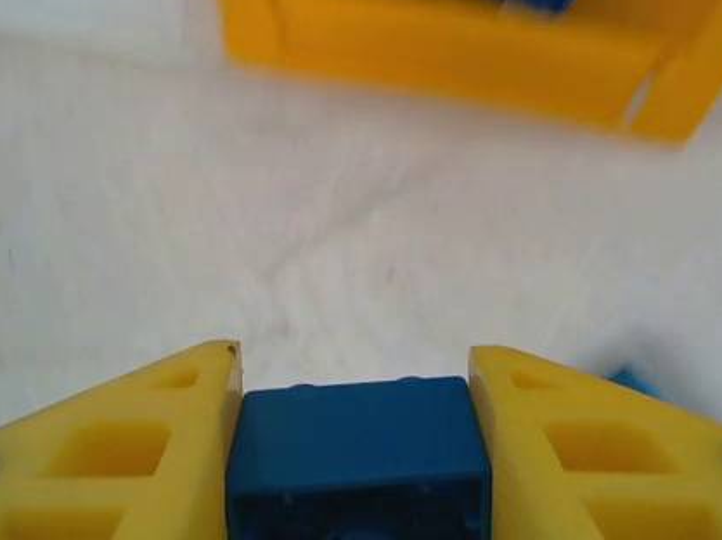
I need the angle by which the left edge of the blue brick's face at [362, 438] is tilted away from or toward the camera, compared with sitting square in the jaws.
away by 3 deg
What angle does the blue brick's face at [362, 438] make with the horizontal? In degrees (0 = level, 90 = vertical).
65 deg
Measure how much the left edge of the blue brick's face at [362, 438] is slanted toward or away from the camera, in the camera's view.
away by 4 deg
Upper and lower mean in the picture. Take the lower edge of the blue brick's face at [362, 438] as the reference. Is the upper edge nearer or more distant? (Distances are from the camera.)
more distant
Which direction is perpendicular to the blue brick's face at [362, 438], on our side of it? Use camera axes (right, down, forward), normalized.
[-0.06, -0.83, -0.55]
